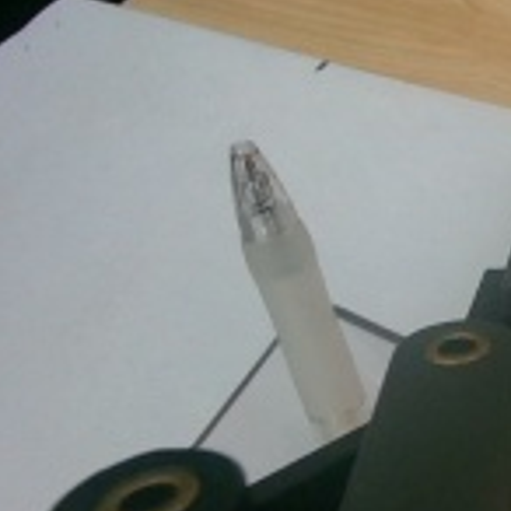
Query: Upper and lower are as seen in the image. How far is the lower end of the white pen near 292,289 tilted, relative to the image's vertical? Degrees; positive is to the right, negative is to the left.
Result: 20
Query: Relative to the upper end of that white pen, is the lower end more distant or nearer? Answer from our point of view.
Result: more distant
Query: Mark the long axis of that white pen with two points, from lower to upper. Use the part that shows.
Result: 345,432 and 238,141
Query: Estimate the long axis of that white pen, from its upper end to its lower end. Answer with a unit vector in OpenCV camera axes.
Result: (0.30, 0.86, 0.40)
